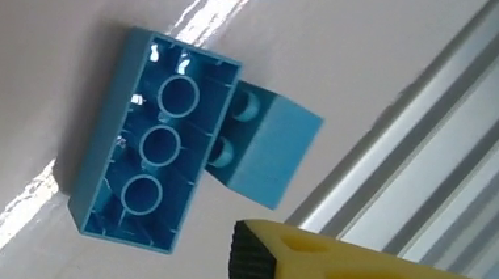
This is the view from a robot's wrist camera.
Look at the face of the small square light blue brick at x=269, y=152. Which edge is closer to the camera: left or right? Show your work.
Normal (right, down, forward): [0.49, 0.29, -0.82]
Result: left
